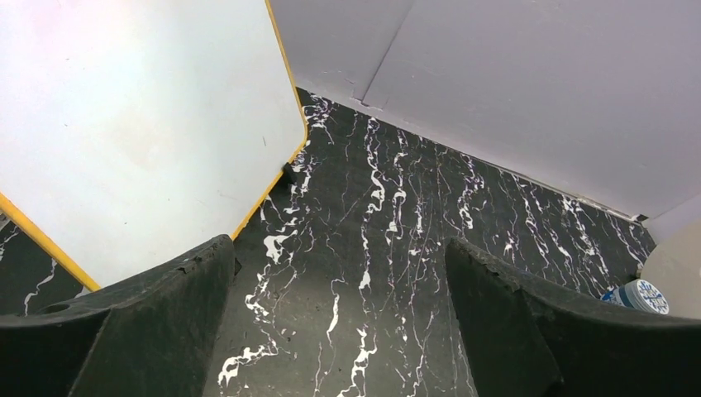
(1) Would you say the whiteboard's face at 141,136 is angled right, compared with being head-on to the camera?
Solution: Yes.
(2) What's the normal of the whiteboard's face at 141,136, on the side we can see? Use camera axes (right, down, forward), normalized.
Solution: x=0.92, y=0.05, z=-0.39
